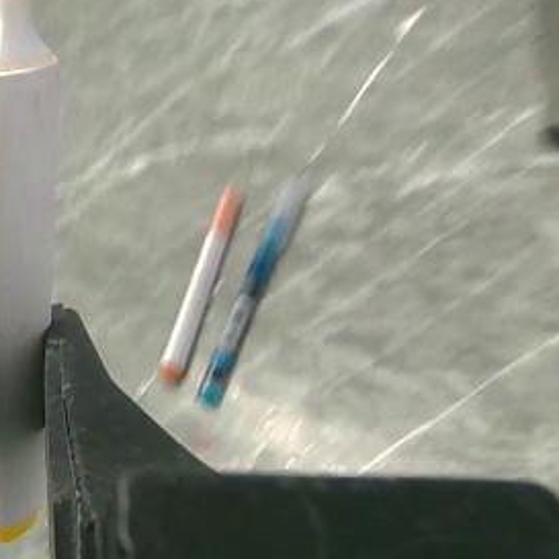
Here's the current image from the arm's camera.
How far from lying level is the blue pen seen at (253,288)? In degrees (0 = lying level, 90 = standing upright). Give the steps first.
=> Ends: upper (302,171); lower (204,403)
Axis, lower to upper (right, down, forward): x=0.34, y=-0.84, z=0.42
Up: x=-0.30, y=-0.50, z=-0.81
Result: 2°
